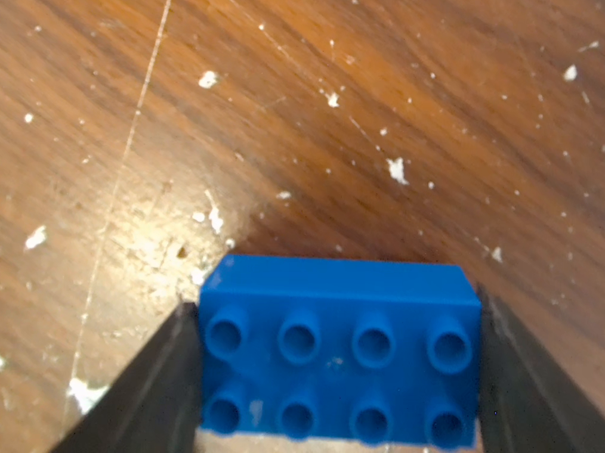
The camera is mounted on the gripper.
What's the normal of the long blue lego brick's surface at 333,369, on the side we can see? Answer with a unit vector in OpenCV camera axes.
(-0.04, 0.26, -0.96)
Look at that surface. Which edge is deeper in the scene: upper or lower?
lower
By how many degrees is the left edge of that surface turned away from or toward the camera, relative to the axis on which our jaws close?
toward by 1 deg
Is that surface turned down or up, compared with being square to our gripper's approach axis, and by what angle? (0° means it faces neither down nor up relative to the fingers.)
up by 28 deg
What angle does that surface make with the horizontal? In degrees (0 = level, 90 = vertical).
3 deg
